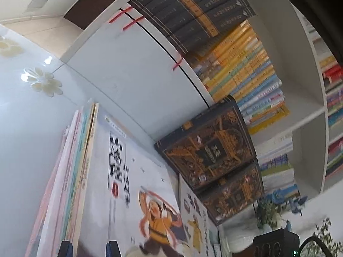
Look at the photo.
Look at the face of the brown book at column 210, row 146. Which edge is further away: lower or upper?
lower
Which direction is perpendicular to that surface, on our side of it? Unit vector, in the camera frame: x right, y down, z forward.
x=0.19, y=0.47, z=-0.86
